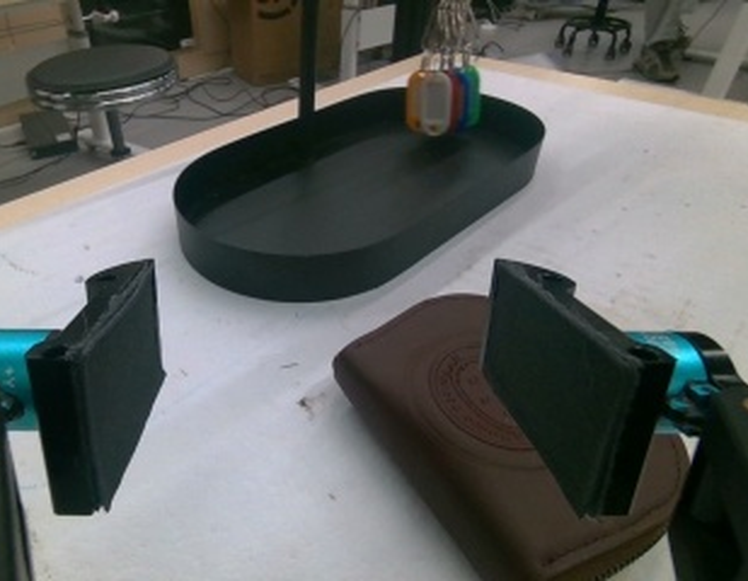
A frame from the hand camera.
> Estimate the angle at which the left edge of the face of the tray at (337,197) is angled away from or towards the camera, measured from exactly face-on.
towards the camera by 5 deg
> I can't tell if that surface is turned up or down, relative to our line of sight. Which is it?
up
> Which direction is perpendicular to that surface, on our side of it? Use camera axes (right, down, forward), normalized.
(0.10, -0.77, -0.63)
